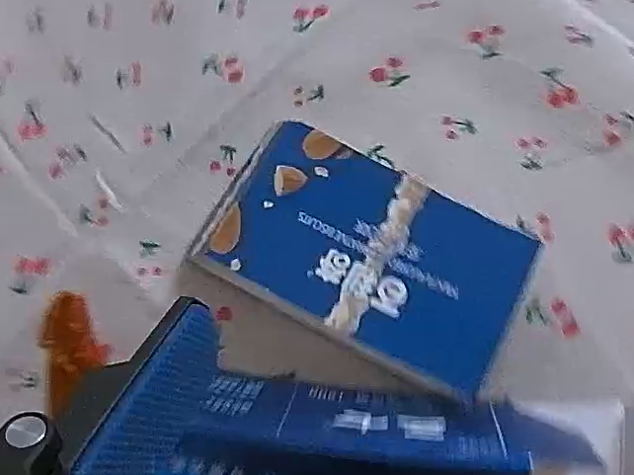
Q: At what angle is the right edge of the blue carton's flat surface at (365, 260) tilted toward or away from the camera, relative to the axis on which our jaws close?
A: away from the camera by 7 degrees
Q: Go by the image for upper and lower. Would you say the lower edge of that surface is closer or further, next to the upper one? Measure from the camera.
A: closer
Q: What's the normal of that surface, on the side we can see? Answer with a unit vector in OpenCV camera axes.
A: [-0.10, -0.36, -0.93]
